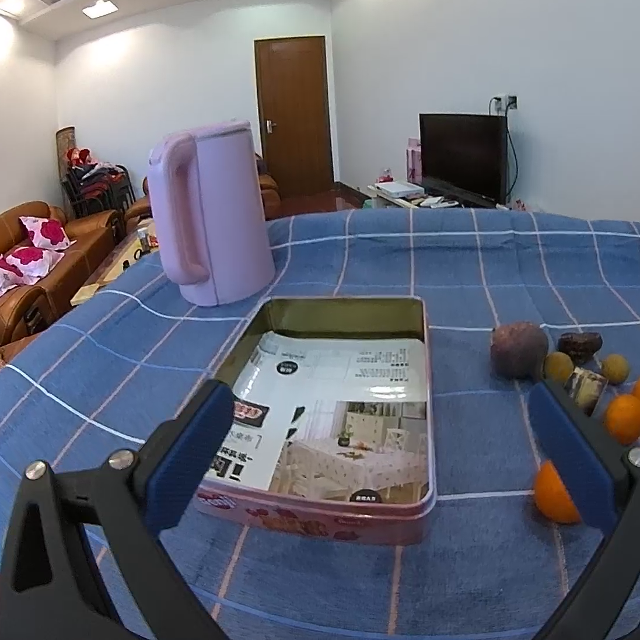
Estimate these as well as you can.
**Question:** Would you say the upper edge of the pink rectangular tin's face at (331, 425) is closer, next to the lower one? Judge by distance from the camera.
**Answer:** No.

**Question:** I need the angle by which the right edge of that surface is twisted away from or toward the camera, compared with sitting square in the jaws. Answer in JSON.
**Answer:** {"direction": "toward", "degrees": 2}

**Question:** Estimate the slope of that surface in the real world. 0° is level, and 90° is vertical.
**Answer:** 1°.

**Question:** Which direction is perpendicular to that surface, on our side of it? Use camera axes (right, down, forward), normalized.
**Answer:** [-0.10, -0.84, -0.53]

